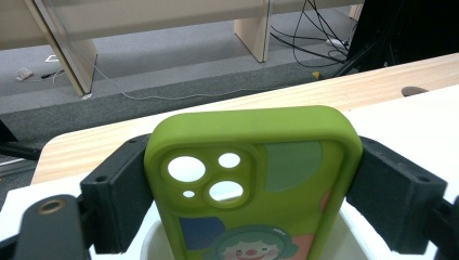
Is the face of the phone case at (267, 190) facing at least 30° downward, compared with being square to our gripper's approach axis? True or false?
False.
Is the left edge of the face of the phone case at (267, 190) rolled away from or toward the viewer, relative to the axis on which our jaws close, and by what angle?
4° toward the viewer.
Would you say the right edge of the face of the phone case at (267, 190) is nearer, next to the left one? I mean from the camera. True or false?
False.
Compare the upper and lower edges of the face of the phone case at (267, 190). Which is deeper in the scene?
The lower edge.
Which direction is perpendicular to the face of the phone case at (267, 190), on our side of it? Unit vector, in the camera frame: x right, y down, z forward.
[0.07, 0.58, -0.81]
